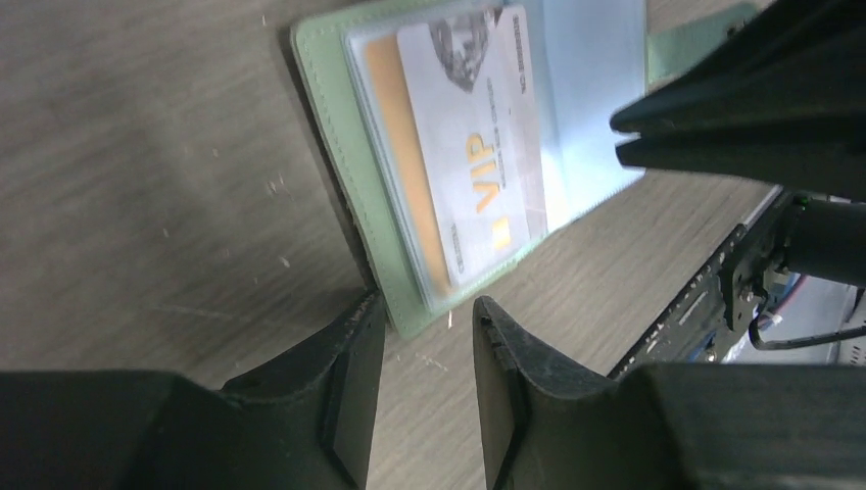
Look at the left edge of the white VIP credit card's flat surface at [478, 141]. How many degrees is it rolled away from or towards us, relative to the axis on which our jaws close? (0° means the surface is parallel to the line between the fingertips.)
36° towards
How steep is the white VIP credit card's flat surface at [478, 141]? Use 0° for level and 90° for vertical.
0°
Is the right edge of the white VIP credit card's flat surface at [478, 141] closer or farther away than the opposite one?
Farther away
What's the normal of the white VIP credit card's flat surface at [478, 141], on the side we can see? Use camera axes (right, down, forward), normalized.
(0.58, 0.23, -0.78)
